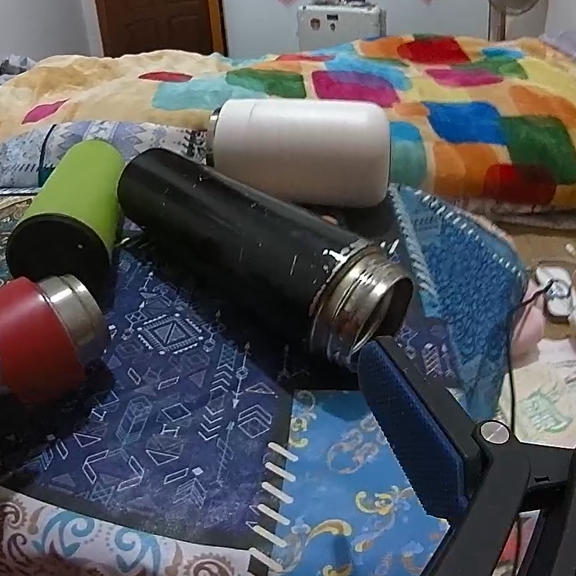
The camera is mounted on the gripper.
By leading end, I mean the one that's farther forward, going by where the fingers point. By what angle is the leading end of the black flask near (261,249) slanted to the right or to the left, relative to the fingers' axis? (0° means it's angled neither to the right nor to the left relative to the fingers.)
To the left by 33°.
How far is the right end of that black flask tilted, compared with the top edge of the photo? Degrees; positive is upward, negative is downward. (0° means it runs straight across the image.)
-33
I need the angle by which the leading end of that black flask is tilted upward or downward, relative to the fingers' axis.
Upward by 12°.
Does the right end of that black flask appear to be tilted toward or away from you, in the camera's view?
Toward me.
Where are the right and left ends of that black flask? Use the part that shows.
(393,336) and (127,163)
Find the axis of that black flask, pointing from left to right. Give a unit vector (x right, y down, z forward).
(0.70, 0.49, -0.52)
